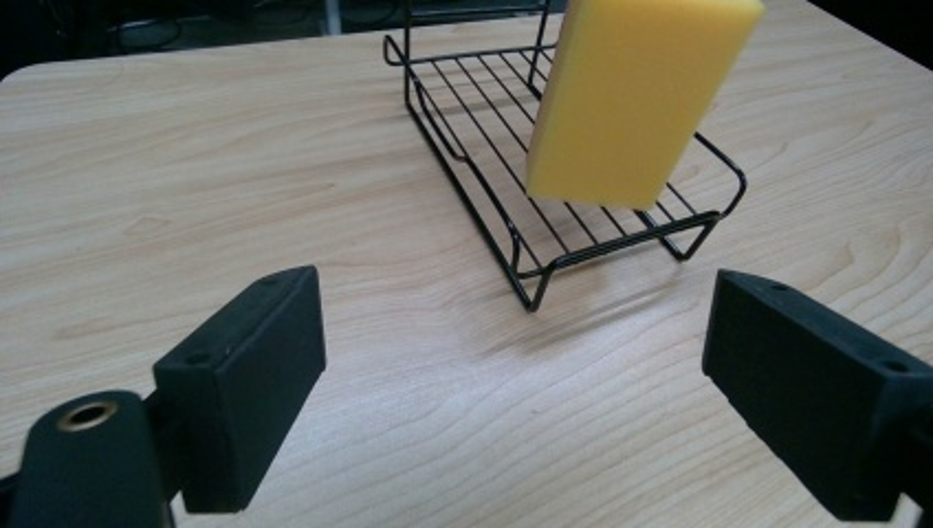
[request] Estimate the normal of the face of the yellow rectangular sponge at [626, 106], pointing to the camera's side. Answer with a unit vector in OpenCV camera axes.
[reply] x=-0.04, y=0.76, z=-0.65
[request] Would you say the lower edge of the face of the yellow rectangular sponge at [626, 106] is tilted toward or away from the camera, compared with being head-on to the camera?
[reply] away from the camera
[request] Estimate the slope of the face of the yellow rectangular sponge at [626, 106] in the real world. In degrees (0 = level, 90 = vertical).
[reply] 88°
